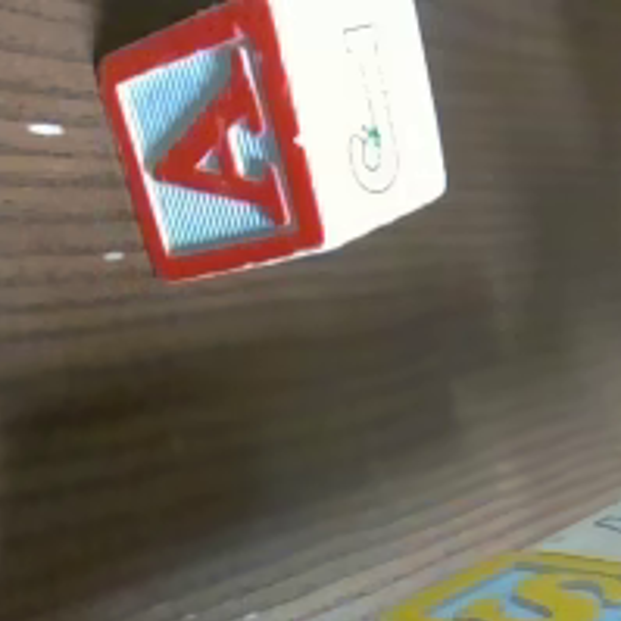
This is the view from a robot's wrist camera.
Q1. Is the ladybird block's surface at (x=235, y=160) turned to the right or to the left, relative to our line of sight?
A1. left

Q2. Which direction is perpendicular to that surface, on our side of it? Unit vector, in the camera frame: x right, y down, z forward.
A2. [-0.57, 0.28, -0.77]

